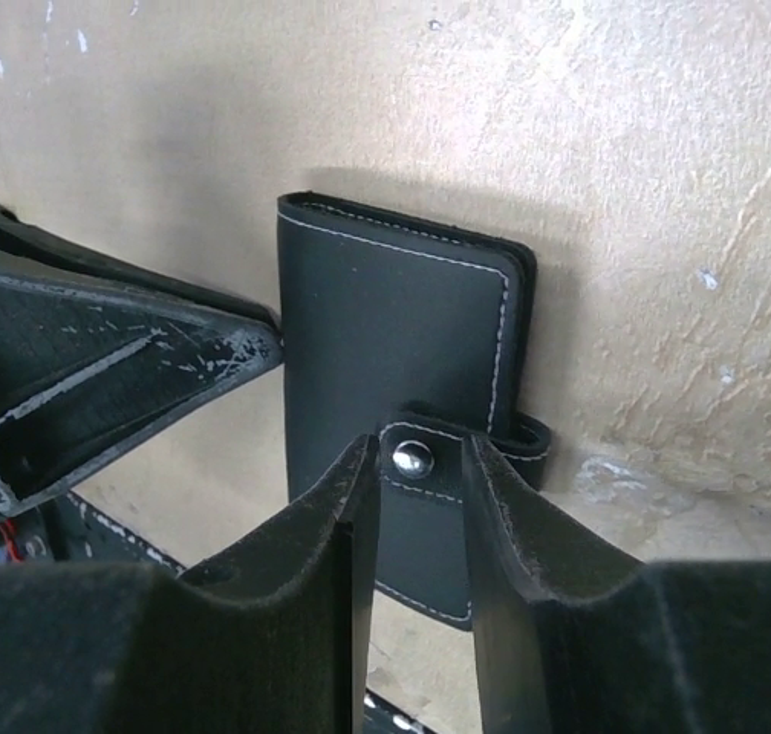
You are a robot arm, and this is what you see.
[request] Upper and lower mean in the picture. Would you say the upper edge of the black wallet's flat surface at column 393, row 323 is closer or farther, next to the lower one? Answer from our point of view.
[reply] closer
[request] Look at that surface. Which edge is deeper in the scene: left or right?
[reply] left
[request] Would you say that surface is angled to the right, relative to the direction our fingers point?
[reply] no
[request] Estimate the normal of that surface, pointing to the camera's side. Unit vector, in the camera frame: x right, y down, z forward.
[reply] (-0.61, 0.33, -0.72)
